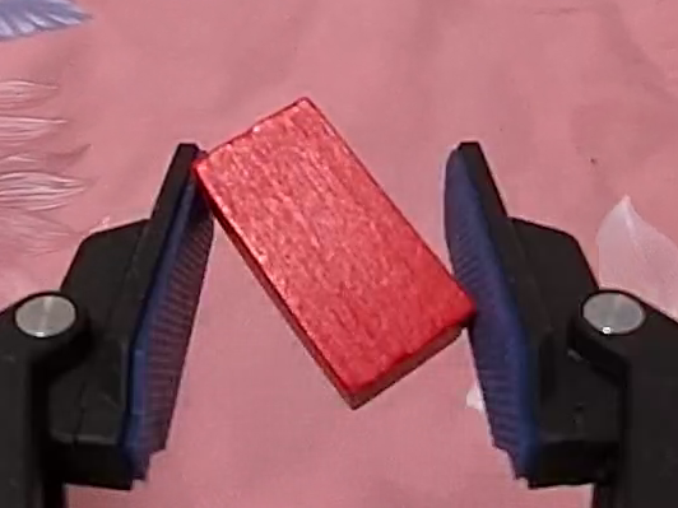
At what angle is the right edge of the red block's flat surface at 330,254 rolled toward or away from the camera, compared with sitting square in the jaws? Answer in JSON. {"direction": "toward", "degrees": 3}
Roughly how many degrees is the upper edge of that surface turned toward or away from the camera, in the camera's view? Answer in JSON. {"direction": "away", "degrees": 18}
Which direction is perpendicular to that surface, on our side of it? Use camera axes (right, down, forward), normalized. x=-0.03, y=-0.32, z=-0.95
